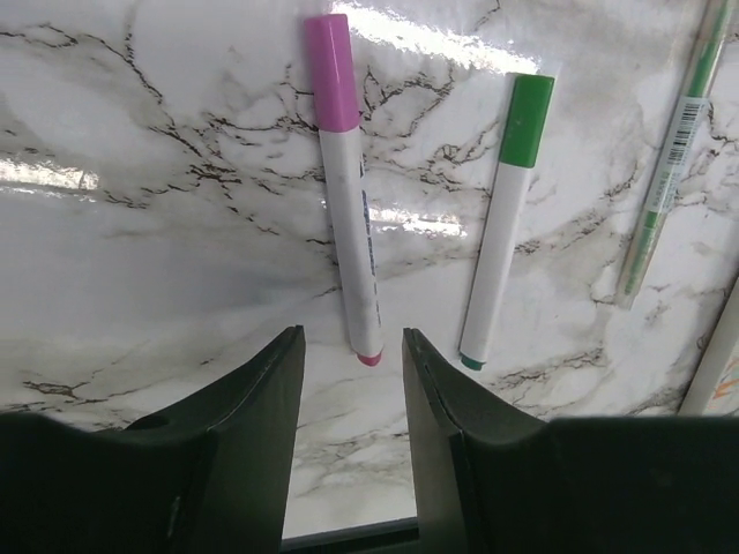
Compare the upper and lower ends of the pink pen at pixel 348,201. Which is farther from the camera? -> The lower end.
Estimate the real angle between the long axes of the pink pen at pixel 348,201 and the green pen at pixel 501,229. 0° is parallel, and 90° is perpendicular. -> 12 degrees.
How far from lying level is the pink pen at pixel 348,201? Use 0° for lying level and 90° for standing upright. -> 5 degrees.
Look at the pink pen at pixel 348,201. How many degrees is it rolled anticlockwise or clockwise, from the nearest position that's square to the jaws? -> Anticlockwise by 5 degrees.
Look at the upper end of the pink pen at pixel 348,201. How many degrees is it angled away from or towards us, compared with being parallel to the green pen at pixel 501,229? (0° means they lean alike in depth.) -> Towards us by 7 degrees.
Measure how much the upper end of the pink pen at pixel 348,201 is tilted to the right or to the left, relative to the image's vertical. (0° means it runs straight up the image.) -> To the left by 8 degrees.
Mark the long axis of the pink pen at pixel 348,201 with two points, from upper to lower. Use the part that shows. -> 323,13 and 370,366
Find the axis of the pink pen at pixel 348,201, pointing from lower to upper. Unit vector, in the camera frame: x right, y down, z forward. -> x=-0.09, y=-0.81, z=-0.58
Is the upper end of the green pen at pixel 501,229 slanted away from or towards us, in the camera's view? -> Towards us.
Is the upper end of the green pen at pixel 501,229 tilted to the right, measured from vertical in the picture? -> Yes.
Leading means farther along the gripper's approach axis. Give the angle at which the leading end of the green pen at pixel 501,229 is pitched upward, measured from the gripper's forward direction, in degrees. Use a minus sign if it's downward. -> 69
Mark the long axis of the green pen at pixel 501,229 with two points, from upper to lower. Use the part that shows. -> 535,75 and 468,368
